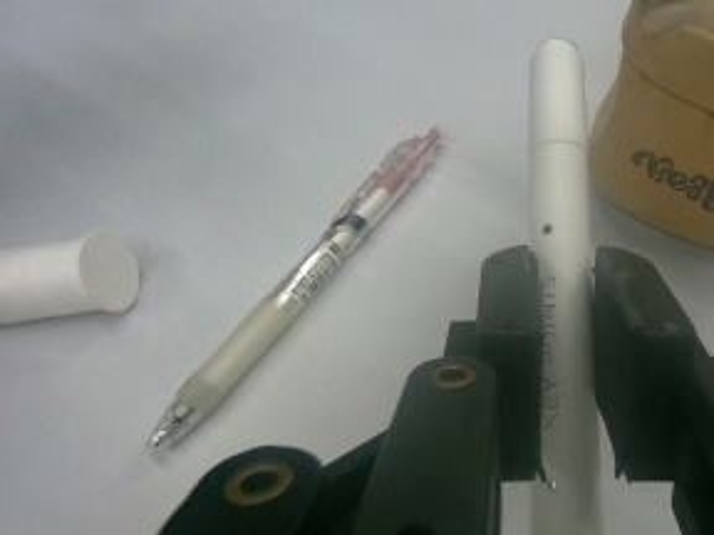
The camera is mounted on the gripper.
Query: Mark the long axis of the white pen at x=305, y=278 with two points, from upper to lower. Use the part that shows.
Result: x=435, y=130 and x=154, y=451
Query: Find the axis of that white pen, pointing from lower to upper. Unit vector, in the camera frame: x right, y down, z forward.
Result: x=0.59, y=-0.74, z=0.32
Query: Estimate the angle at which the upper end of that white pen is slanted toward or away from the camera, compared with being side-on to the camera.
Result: Away by 17°.
